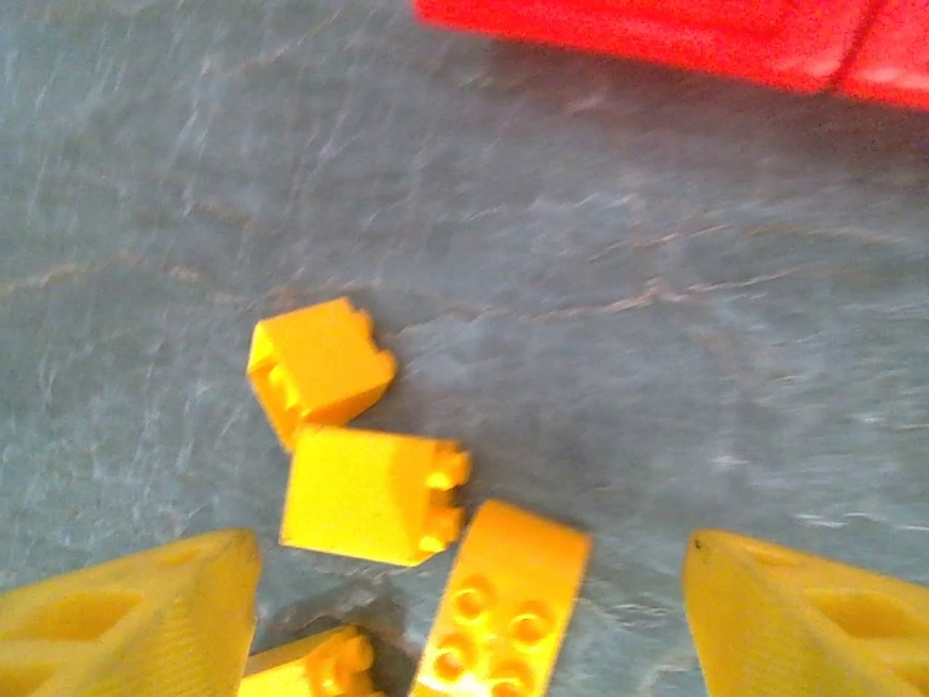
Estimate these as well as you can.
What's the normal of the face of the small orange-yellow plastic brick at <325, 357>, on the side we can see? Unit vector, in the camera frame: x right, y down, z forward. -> (0.40, -0.51, -0.77)
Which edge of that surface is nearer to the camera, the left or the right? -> The left edge
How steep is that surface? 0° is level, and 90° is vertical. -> 43°
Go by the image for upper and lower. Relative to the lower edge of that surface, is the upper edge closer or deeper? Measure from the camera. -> Deeper
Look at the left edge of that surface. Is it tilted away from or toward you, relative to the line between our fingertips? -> Toward me
